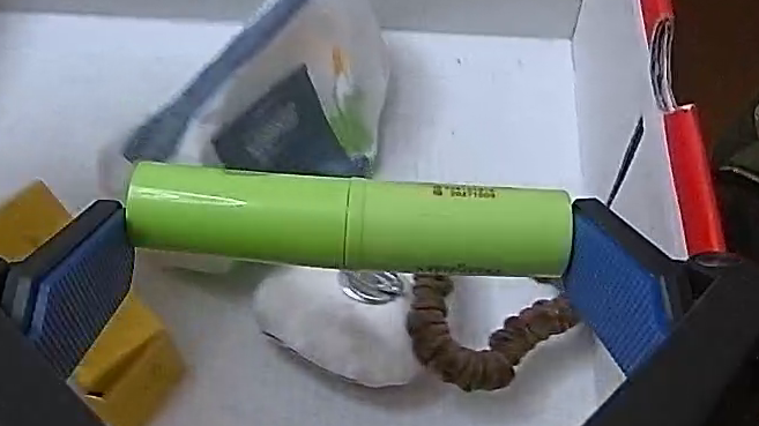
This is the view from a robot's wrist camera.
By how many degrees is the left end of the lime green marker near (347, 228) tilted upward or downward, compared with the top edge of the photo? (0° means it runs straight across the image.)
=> 4 deg up
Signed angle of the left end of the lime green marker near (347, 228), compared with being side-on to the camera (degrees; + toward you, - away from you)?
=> 0
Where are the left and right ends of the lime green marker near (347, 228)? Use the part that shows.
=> (124, 205) and (571, 240)
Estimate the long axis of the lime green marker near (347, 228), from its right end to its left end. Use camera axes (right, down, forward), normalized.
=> x=-1.00, y=-0.08, z=-0.04
